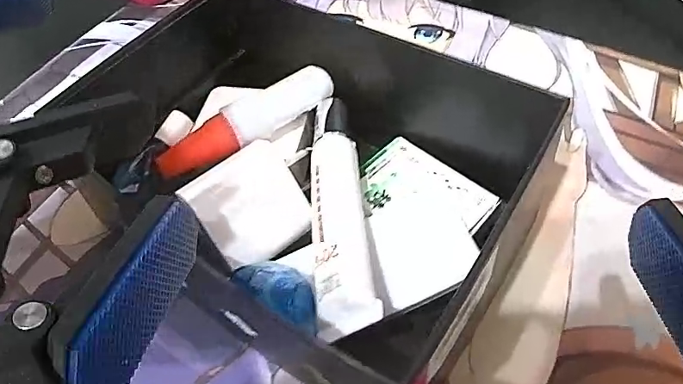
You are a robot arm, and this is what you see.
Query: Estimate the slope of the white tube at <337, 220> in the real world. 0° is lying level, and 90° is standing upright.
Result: 1°.
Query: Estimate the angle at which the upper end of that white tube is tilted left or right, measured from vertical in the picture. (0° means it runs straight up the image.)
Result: Left by 4°.
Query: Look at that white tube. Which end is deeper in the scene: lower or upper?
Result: Upper.
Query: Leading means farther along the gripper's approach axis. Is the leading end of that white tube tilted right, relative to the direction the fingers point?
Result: No.
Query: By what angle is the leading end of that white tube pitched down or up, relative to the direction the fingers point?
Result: Up by 22°.
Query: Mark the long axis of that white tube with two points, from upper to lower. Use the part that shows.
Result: <330, 99> and <348, 339>
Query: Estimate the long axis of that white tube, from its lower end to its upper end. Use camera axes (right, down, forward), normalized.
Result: [-0.06, -0.78, 0.62]
